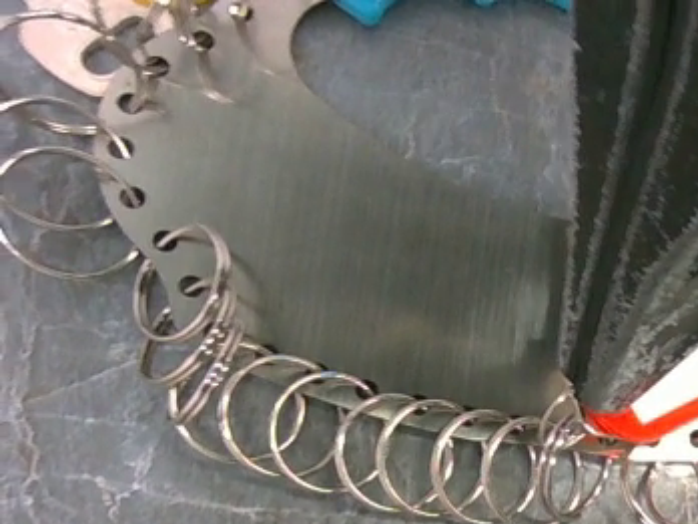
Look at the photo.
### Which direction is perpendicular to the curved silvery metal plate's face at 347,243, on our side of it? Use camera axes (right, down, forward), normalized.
(-0.08, -0.35, -0.93)

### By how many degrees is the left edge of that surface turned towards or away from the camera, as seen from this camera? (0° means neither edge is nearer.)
5° away

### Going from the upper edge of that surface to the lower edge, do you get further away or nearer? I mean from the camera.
nearer

